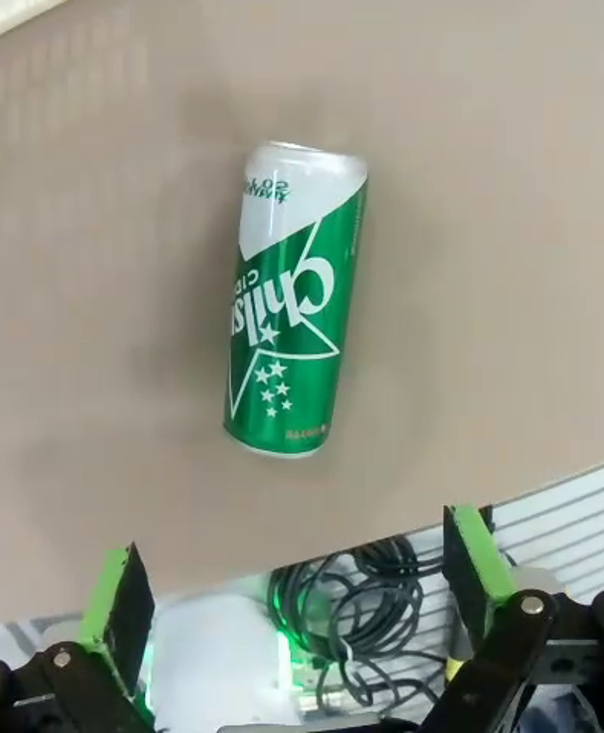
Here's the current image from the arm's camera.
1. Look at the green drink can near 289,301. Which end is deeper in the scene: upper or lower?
the lower end
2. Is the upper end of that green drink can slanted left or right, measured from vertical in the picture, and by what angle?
7° right
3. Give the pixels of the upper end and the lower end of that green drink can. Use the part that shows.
309,146 and 269,455
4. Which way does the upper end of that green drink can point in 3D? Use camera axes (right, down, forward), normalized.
x=0.13, y=-0.91, z=-0.39
